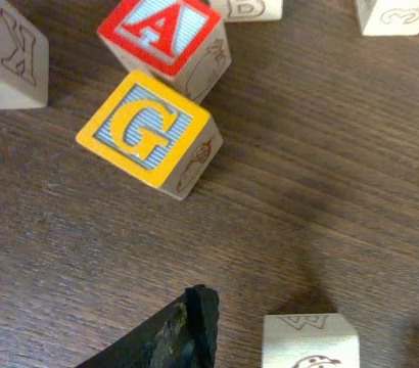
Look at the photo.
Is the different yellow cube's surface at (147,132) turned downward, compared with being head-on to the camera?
no
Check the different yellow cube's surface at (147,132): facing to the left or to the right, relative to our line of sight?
left
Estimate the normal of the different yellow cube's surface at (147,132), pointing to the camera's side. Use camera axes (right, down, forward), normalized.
[-0.17, -0.17, -0.97]
